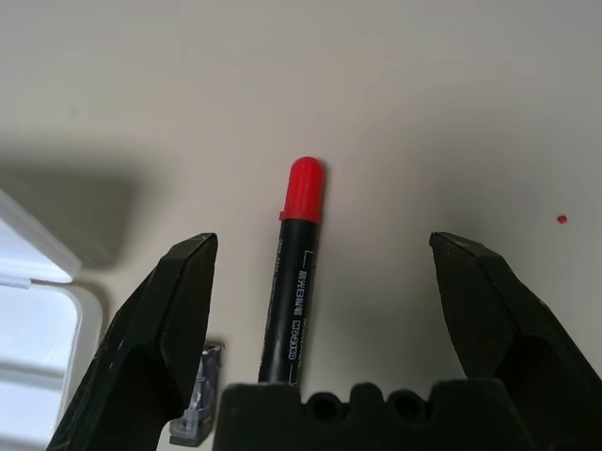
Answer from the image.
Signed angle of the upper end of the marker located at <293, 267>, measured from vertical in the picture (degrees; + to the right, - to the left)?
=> 7
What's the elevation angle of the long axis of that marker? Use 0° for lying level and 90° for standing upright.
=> 5°
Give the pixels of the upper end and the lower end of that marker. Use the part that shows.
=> <307, 156> and <279, 384>
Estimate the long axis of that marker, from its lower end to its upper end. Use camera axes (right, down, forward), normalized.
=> [0.12, -0.98, 0.18]
